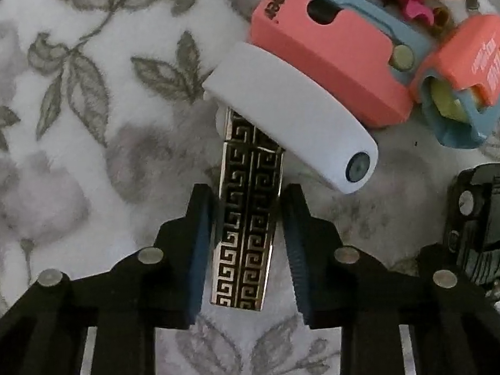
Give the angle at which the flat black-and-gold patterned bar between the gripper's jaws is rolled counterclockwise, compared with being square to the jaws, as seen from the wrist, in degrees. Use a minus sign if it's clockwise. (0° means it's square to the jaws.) -4
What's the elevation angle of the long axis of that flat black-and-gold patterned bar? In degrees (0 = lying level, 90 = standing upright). 10°
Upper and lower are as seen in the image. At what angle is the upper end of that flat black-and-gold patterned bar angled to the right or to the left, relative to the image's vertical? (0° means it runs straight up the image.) 5° right
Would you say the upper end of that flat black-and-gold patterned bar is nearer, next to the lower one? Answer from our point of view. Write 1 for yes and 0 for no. 1
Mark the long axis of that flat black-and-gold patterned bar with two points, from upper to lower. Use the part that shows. [255, 112] and [237, 309]
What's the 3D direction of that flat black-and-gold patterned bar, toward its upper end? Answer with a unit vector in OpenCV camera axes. (0.09, -0.96, -0.27)
